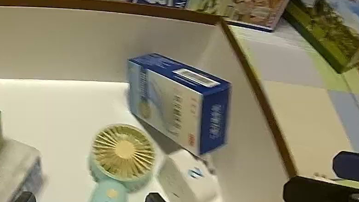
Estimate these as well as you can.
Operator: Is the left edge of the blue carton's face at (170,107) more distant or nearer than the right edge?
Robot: More distant.
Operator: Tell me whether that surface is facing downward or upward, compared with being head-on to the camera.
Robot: Down.
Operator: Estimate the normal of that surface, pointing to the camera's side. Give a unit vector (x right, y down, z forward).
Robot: x=-0.77, y=0.24, z=-0.59
